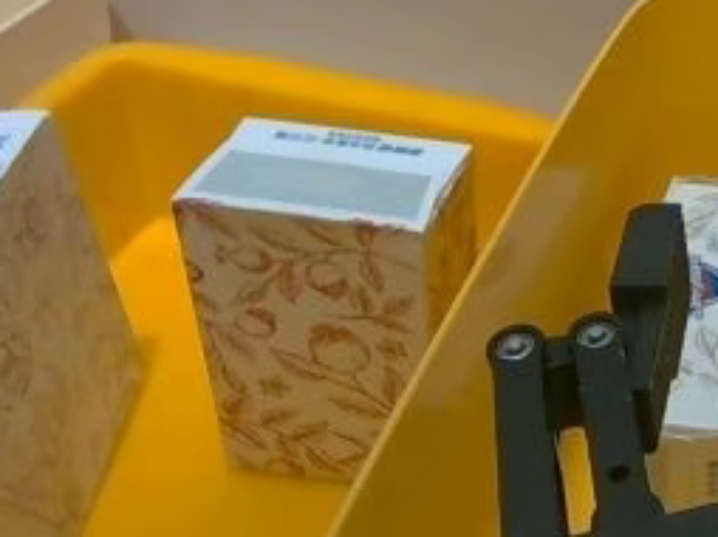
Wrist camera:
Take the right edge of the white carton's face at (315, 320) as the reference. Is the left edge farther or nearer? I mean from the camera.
farther
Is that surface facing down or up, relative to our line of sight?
down
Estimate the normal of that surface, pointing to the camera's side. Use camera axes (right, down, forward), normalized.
[-0.36, 0.65, -0.67]
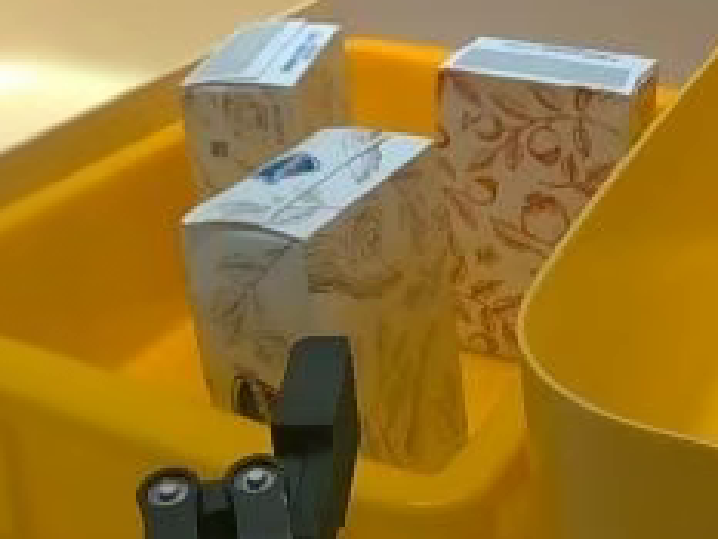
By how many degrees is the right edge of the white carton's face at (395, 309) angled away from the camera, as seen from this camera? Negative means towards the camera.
60
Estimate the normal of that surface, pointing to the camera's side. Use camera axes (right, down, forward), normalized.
[0.84, 0.14, -0.52]
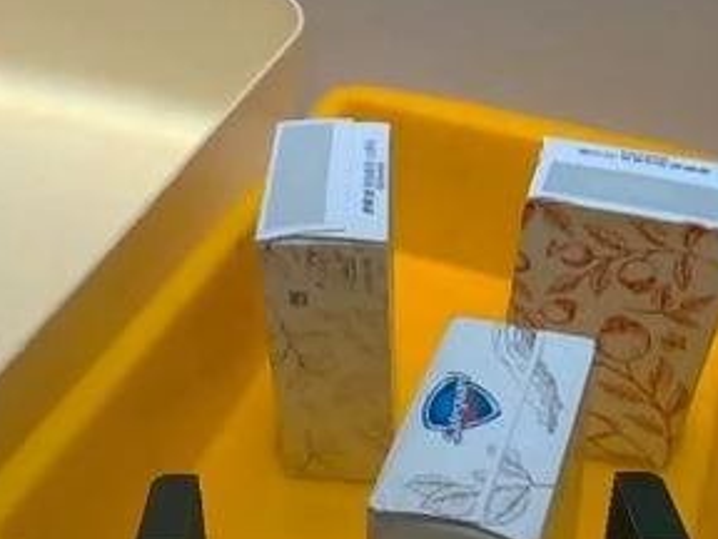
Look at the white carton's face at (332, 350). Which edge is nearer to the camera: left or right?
right
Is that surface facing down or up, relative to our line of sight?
down
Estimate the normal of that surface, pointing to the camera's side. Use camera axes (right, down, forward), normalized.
[-0.09, 0.62, -0.78]
